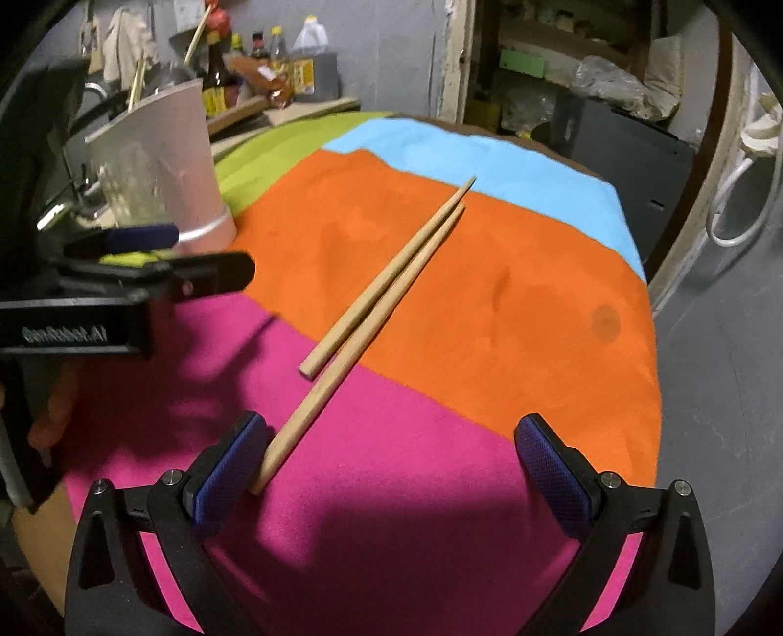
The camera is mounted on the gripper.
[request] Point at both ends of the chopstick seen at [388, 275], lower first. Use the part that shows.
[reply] [304, 376] and [475, 177]
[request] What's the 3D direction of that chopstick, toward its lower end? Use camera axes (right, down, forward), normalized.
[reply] (-0.51, 0.68, -0.53)
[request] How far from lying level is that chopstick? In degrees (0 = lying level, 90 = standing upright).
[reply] 4 deg.
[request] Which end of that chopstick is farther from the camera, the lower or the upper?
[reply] Upper.
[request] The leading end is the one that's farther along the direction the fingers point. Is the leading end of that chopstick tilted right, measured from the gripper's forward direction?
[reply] Yes.
